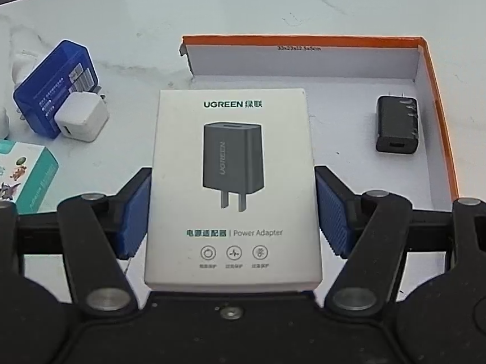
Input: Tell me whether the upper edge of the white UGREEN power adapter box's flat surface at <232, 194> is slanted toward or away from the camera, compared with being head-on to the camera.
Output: Away from the camera
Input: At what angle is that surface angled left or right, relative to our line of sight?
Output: 1° left
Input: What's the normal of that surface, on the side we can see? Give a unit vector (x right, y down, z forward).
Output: [0.01, -0.40, -0.92]
